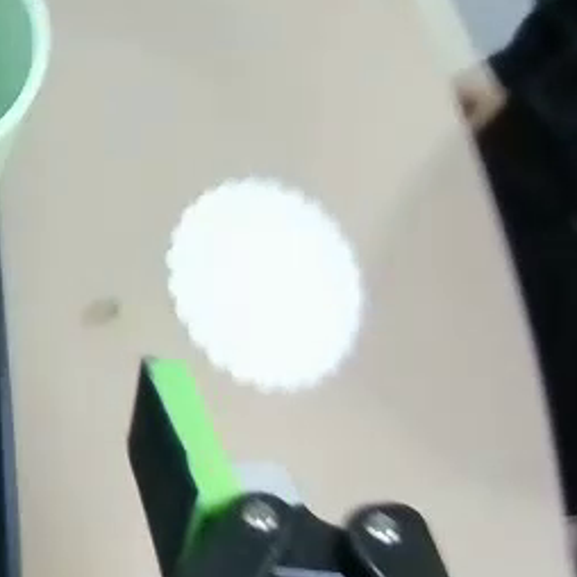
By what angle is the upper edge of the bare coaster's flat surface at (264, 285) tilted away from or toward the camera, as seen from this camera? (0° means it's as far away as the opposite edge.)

24 deg away from the camera

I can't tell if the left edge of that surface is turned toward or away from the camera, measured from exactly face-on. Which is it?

toward the camera

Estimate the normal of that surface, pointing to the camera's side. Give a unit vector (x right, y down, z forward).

(0.44, -0.37, -0.82)

